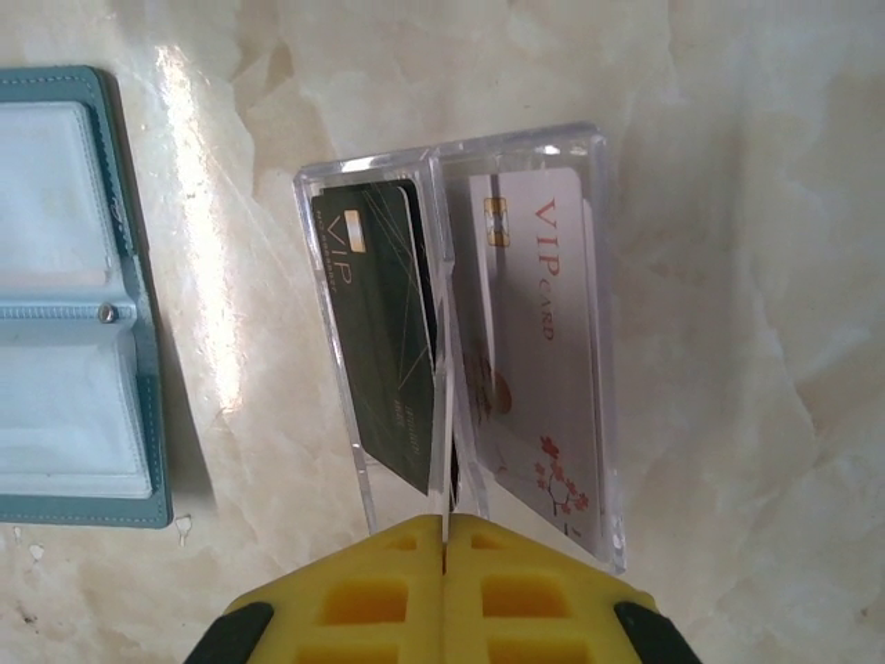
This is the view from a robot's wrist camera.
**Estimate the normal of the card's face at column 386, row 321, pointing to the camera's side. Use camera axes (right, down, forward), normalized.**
(-0.76, 0.29, -0.58)

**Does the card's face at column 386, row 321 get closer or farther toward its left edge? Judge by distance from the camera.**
farther

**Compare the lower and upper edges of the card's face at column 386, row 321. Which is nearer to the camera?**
upper

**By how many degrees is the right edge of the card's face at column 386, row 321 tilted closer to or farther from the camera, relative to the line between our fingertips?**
closer by 50 degrees

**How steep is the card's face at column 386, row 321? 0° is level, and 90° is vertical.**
44 degrees

